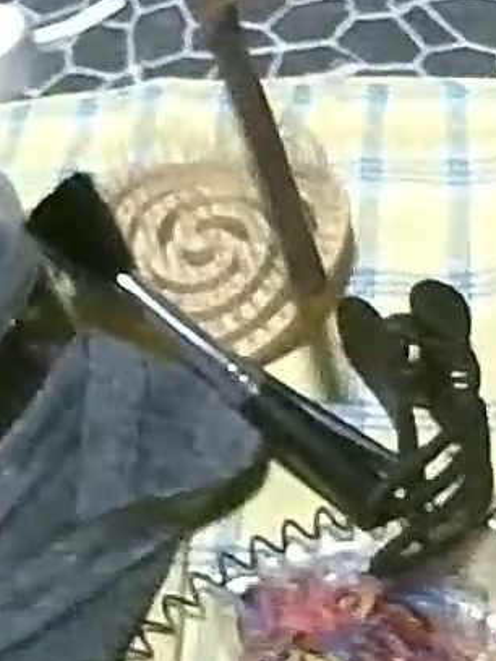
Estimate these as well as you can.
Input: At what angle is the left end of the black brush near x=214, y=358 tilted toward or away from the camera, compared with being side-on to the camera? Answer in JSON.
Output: {"direction": "away", "degrees": 5}
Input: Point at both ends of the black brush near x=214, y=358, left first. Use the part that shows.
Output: x=37, y=204 and x=390, y=511
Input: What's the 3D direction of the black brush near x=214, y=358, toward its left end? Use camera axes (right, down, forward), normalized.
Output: (-0.75, -0.65, 0.07)
